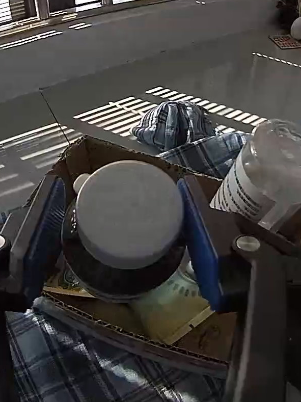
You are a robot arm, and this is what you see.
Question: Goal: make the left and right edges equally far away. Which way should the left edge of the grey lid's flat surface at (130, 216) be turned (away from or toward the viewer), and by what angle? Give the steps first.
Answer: Normal (right, down, forward): (0.07, -0.26, -0.96)
Result: turn it 1 degree away from the viewer

